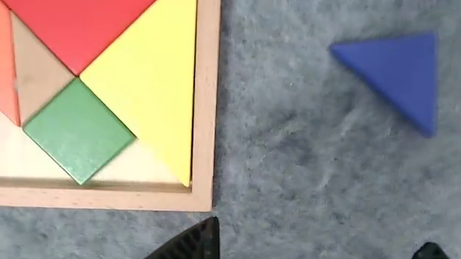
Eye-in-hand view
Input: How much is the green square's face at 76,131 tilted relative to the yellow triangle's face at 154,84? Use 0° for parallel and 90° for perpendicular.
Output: 2°
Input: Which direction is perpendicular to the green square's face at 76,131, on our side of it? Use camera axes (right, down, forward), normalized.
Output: x=0.00, y=0.15, z=-0.99
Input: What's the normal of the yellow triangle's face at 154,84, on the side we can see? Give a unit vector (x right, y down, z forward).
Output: x=0.03, y=0.14, z=-0.99
